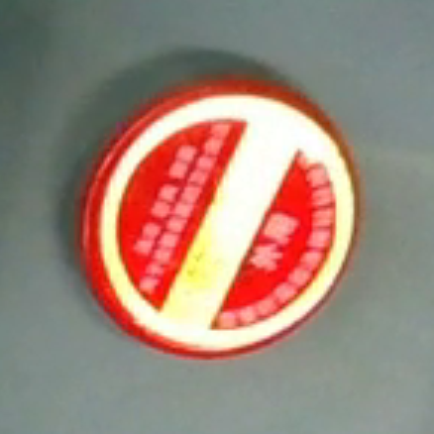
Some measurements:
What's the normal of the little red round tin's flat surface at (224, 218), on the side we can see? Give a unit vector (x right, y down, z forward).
x=0.13, y=0.11, z=-0.99
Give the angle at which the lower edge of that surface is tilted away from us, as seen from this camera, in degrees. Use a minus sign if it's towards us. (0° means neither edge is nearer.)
6
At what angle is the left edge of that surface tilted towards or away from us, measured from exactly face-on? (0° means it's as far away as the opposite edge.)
8° towards us
